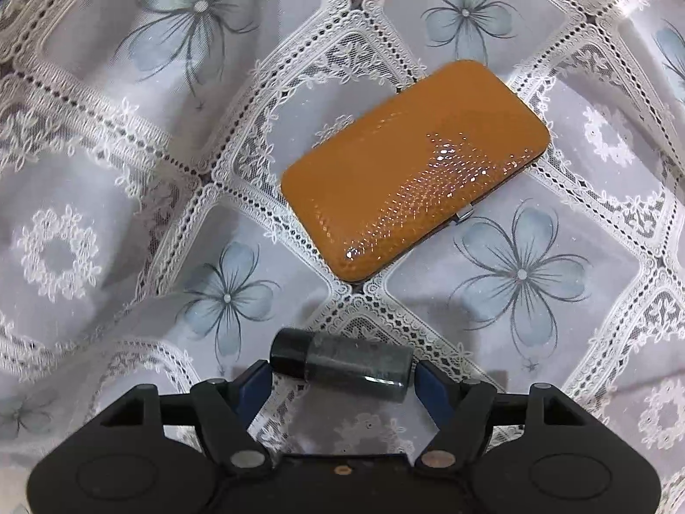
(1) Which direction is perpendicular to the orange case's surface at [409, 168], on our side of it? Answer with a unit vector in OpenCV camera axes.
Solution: [-0.23, -0.11, -0.97]
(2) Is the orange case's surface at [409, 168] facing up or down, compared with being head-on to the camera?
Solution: up
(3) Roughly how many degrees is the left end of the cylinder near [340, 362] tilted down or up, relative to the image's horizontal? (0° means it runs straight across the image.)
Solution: up by 12°
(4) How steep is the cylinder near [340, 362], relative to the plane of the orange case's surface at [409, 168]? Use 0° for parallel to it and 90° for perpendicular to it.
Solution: 1°
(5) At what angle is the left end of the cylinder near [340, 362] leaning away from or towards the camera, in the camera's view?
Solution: away from the camera by 13°
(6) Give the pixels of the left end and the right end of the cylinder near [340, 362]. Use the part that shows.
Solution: [271, 346] and [410, 376]
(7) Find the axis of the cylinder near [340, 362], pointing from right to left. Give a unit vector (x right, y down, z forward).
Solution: [-0.96, -0.13, 0.26]
